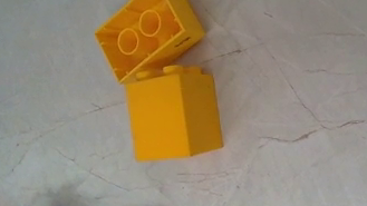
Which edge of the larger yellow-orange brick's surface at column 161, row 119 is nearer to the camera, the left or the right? Right.
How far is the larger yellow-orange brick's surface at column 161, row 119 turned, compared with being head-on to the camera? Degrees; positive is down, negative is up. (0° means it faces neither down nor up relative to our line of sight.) 5
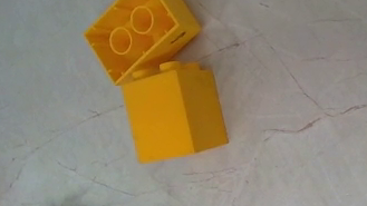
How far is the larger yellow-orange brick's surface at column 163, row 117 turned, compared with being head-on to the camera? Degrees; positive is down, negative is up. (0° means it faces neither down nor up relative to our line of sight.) 6
